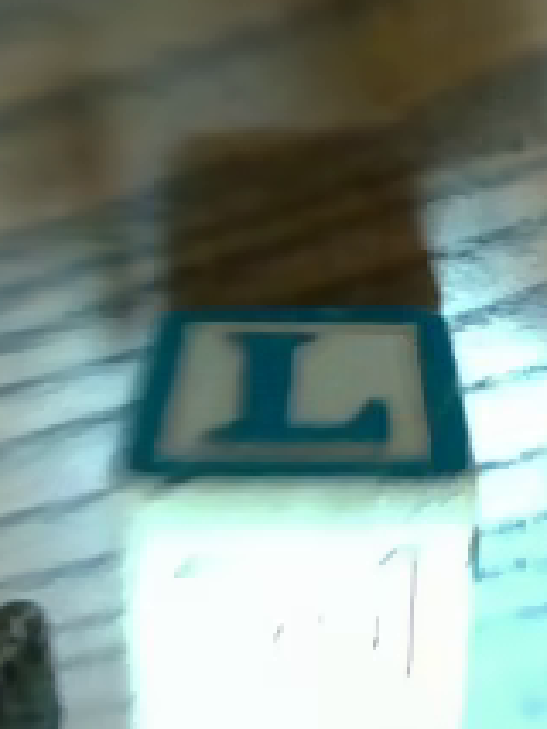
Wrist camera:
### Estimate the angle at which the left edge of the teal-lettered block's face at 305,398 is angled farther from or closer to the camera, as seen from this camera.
3 degrees farther

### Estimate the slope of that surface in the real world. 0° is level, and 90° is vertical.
87 degrees

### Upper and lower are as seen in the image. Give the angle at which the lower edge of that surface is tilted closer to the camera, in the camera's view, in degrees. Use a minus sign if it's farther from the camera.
55

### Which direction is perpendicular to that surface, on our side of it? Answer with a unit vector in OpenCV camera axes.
(-0.04, -0.84, -0.55)

